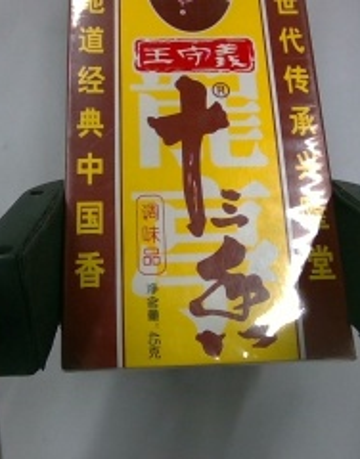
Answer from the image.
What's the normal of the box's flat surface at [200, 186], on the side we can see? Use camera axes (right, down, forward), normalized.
x=0.06, y=-0.30, z=-0.95
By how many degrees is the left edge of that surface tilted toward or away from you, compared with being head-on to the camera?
6° toward
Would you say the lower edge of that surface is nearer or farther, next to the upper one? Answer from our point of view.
nearer
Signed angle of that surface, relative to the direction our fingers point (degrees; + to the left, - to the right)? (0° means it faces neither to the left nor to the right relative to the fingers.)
-2
